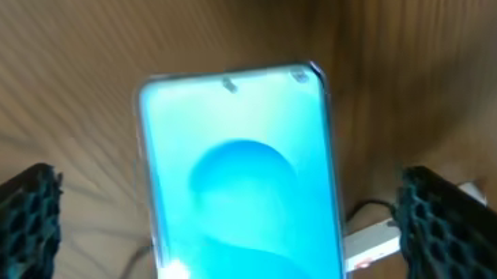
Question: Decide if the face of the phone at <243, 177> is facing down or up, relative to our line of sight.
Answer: down

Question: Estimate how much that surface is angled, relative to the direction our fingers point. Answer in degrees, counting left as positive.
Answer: 4

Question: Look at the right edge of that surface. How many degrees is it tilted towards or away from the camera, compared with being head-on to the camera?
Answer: towards the camera by 2°

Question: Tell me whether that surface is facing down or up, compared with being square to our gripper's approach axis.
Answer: up

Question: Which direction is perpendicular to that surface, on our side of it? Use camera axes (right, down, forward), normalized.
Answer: [-0.01, 0.29, -0.96]

